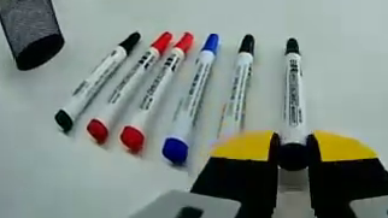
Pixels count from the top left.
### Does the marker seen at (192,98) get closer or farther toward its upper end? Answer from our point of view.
farther

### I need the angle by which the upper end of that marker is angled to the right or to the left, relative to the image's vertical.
19 degrees to the right

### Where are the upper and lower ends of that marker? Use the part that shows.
(216,34) and (171,163)

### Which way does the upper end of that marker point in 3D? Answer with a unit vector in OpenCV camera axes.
[0.24, -0.71, 0.66]

